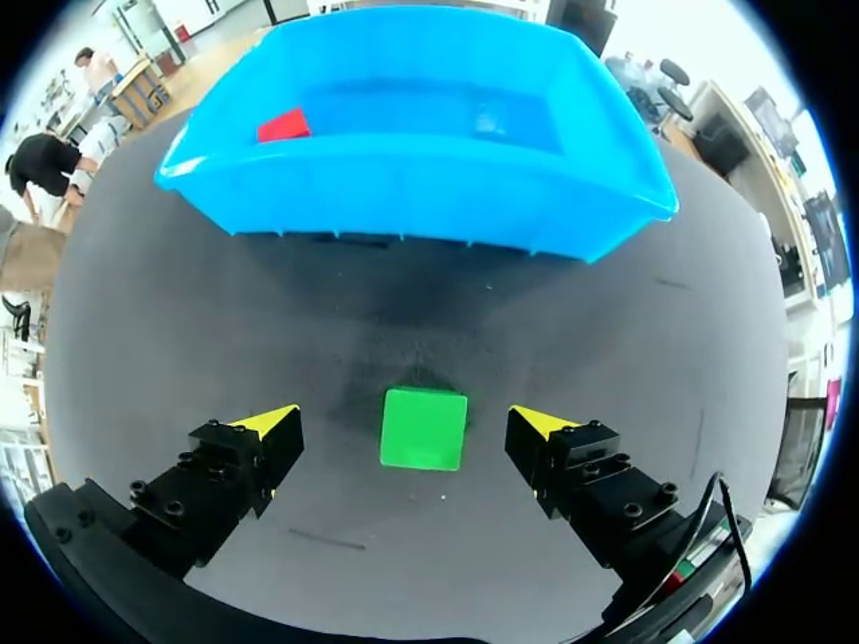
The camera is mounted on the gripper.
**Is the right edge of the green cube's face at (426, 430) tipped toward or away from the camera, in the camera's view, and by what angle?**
Away from the camera by 3 degrees

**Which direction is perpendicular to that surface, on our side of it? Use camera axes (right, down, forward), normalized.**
(0.06, -0.17, -0.98)

